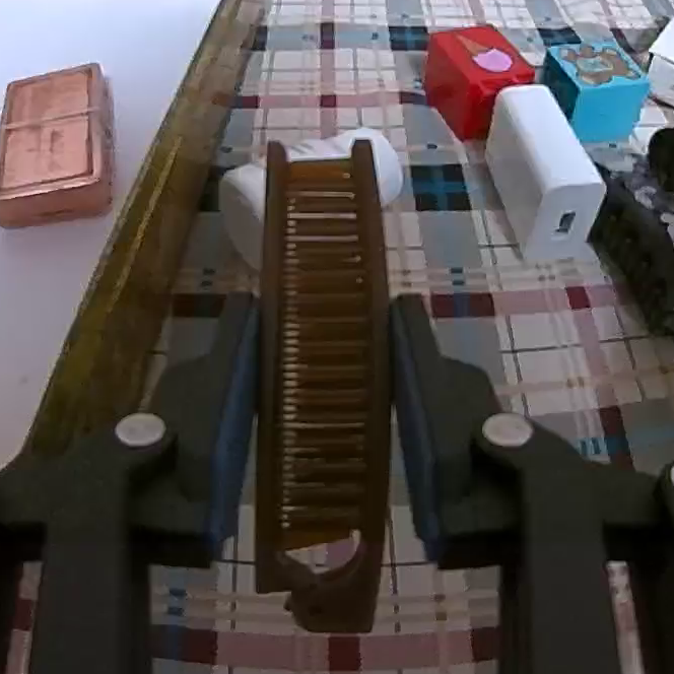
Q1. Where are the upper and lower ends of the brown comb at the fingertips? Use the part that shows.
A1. (328, 141) and (315, 634)

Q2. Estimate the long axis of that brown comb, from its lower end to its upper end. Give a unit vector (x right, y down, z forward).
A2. x=0.01, y=-0.94, z=0.33

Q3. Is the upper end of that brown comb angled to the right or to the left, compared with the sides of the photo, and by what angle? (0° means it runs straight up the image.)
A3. 1 deg right

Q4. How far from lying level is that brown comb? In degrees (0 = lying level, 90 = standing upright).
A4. 10 deg

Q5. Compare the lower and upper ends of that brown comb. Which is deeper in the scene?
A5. upper

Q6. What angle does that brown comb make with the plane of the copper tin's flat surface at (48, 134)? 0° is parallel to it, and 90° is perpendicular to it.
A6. 10 deg

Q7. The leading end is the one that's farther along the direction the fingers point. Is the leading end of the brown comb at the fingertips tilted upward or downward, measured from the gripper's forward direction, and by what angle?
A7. 39 deg up

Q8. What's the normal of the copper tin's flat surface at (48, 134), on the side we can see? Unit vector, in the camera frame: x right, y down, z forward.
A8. x=0.03, y=-0.50, z=-0.87

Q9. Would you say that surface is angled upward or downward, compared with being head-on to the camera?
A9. up

